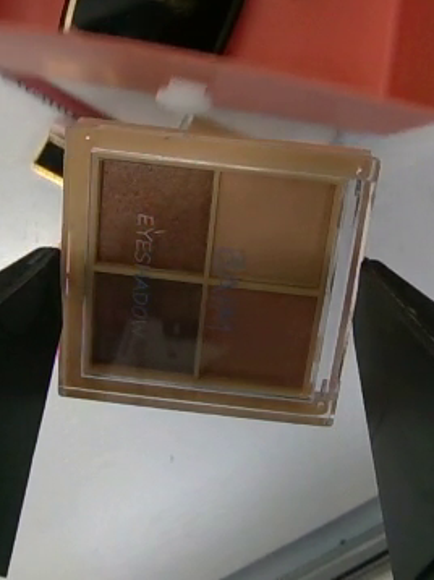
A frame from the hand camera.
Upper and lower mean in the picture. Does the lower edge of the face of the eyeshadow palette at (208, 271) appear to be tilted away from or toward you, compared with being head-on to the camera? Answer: away from me
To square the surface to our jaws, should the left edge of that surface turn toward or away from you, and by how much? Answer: turn it away from me by 1°
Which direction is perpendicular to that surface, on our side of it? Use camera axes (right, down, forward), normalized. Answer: [-0.02, 0.36, -0.93]
